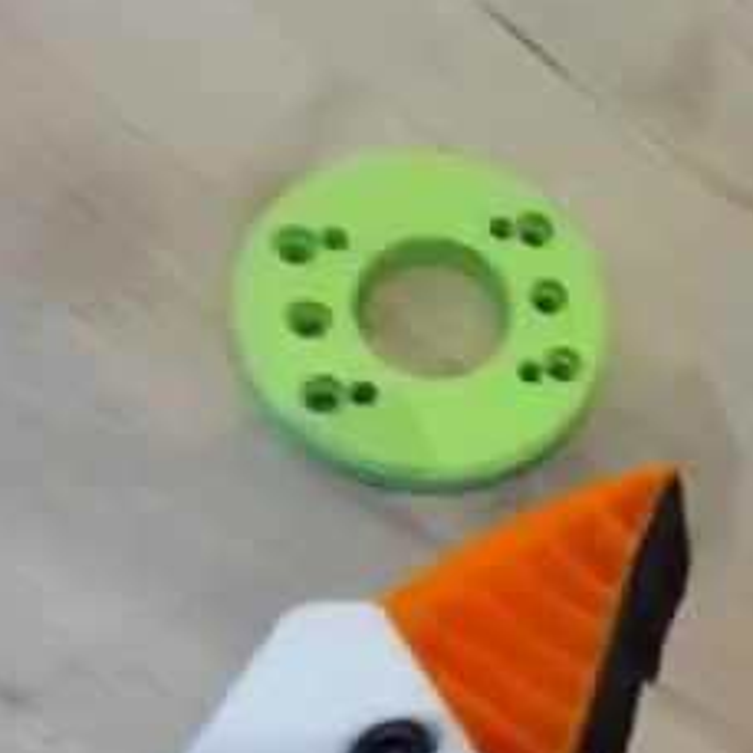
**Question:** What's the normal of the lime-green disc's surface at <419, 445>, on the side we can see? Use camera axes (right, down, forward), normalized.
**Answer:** x=0.05, y=-0.27, z=-0.96

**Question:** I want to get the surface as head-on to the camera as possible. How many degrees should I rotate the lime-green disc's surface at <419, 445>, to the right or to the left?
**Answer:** Turn it left by 4 degrees

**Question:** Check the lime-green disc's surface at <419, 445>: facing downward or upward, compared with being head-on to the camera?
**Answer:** Up

